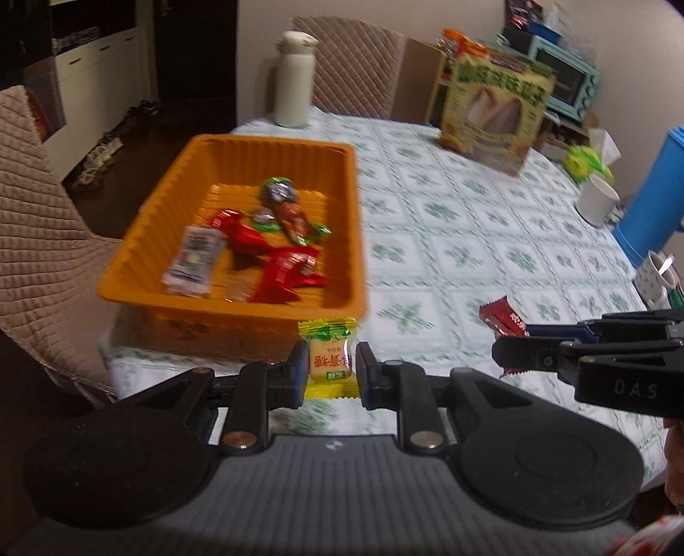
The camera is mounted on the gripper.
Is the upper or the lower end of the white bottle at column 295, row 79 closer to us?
the upper end
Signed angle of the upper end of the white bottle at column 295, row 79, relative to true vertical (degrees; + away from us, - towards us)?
2
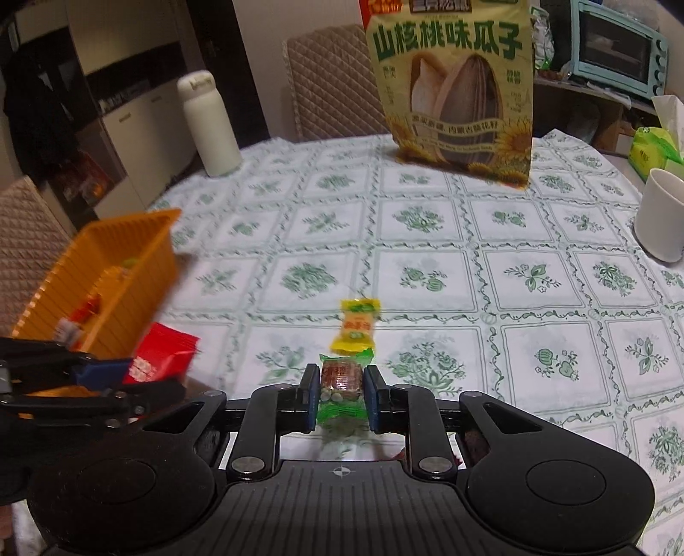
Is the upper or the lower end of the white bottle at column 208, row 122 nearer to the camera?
the upper end
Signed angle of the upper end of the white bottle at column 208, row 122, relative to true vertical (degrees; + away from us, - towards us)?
0
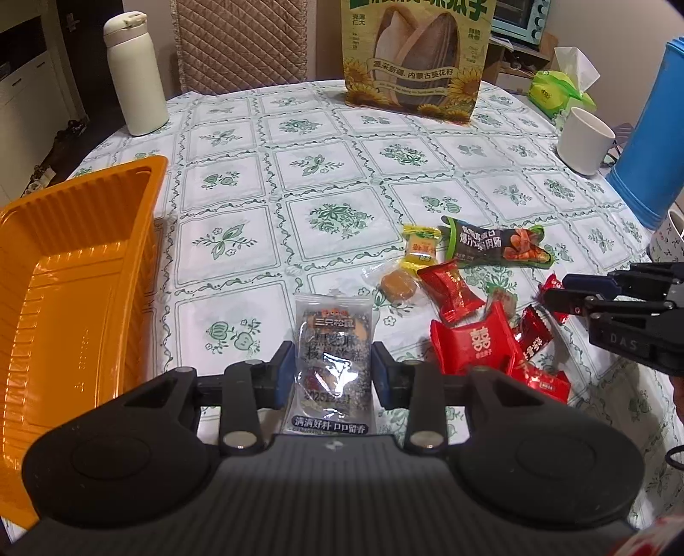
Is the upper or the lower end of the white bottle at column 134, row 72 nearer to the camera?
the upper end
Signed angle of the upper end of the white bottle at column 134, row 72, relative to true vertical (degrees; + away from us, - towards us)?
1
